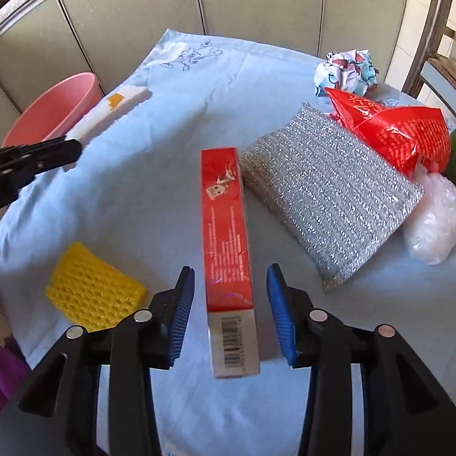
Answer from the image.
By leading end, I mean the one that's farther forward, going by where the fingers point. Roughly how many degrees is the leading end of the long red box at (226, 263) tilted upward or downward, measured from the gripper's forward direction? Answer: upward by 50 degrees
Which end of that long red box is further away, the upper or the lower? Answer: the upper end
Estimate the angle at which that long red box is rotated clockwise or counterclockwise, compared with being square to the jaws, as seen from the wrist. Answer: counterclockwise by 6 degrees
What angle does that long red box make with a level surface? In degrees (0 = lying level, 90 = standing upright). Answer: 2 degrees
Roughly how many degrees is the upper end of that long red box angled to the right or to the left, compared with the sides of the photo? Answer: to the left by 4 degrees
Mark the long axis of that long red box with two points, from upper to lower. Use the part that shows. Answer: (218, 148) and (235, 378)
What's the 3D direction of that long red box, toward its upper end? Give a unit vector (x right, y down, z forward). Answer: x=-0.07, y=-0.93, z=0.36
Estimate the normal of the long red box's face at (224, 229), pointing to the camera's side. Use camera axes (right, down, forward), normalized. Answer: x=-0.09, y=-0.37, z=-0.93
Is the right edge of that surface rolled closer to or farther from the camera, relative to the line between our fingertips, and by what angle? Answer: closer to the camera by 5 degrees
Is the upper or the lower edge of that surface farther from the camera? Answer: the upper edge
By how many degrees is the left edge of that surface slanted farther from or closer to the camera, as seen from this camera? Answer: farther from the camera by 6 degrees
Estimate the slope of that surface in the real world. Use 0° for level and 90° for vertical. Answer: 1 degree
